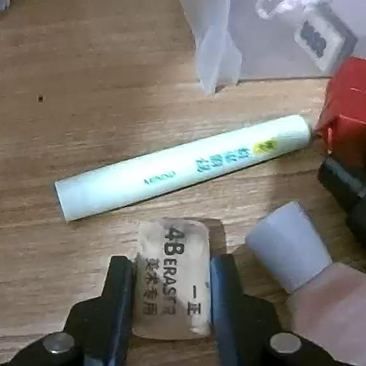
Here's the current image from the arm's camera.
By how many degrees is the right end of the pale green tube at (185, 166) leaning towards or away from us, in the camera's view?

20° away from us

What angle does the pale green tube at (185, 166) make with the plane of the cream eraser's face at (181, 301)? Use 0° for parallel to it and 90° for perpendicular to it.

1°

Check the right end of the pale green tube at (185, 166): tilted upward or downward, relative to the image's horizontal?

upward

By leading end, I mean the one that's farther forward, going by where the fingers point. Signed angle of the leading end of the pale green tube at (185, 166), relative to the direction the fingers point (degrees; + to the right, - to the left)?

70

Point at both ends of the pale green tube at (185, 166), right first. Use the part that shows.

(310, 125) and (59, 206)

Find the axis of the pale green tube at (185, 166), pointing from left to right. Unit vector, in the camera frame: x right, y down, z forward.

x=0.91, y=-0.30, z=0.29

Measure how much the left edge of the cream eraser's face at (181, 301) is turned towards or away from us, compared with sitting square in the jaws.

0°

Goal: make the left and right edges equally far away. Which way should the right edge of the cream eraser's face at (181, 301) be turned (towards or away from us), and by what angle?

turn it 3° towards us

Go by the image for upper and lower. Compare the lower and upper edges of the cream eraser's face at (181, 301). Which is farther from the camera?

the upper edge

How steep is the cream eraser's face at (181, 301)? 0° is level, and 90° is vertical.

2°

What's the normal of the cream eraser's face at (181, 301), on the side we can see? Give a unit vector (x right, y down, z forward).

x=0.04, y=-0.57, z=-0.82

